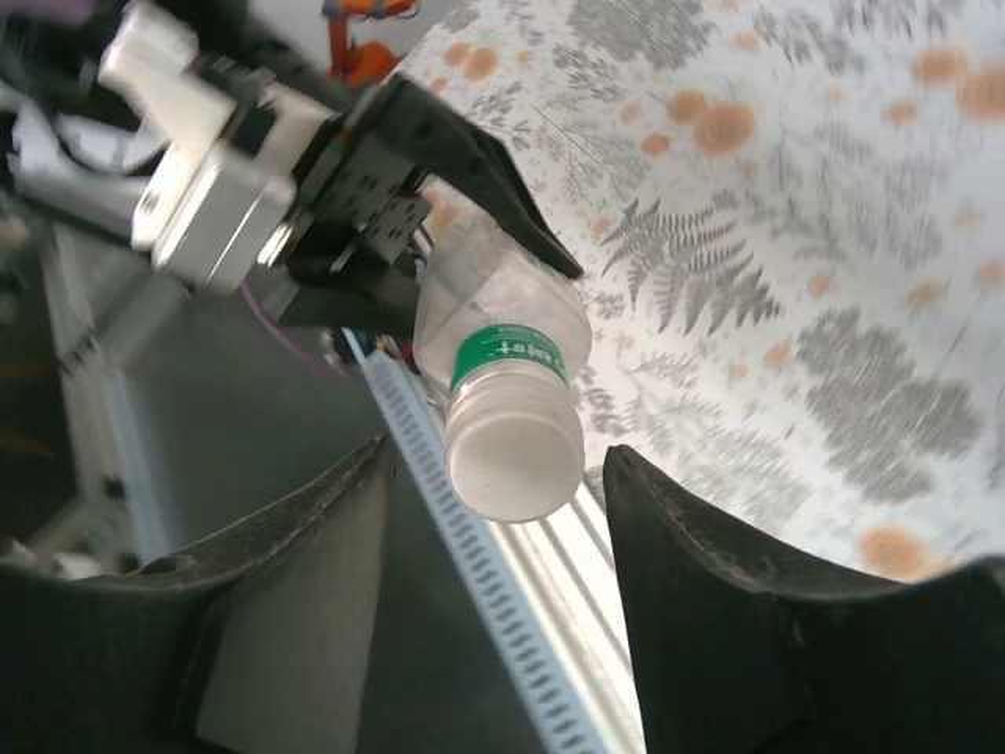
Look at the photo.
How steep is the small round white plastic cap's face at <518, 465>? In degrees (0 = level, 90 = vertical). 49 degrees
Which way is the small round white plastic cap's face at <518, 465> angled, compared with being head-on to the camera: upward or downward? Down
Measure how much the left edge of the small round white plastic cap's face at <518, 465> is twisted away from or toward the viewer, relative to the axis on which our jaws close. Toward by 5 degrees
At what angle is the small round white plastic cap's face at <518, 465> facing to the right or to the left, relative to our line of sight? Right by 6 degrees
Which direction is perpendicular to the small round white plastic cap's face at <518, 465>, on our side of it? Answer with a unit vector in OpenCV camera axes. (0.07, 0.38, -0.92)
